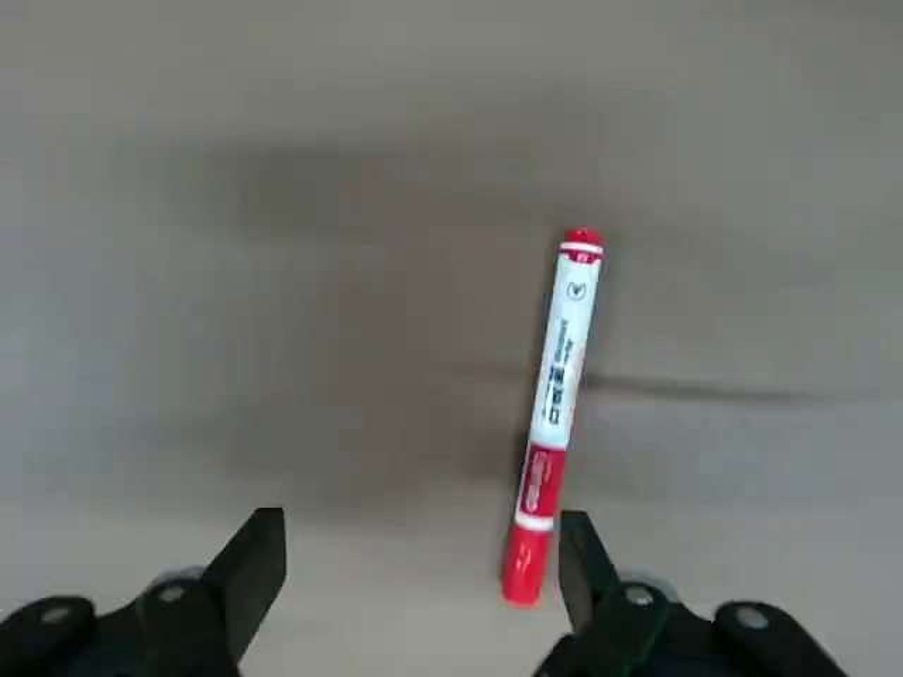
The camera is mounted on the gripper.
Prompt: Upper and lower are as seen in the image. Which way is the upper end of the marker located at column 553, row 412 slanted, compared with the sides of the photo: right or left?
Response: Right.

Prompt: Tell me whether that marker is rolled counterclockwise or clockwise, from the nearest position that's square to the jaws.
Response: Clockwise.

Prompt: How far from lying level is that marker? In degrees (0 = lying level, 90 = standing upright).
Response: 5 degrees.

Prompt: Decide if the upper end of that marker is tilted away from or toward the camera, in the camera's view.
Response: Toward.

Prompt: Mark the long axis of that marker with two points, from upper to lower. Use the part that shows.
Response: column 584, row 228 and column 520, row 604

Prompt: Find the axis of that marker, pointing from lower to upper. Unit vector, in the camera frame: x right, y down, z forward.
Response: x=0.13, y=-0.98, z=-0.13

